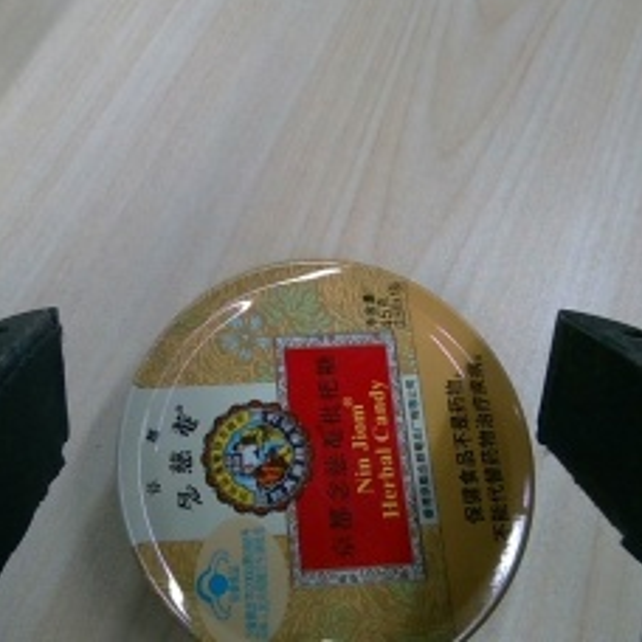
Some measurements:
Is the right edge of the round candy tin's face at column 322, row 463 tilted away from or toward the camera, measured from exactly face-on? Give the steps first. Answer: Normal (right, down, forward): (0.14, -0.29, -0.95)
Result: away
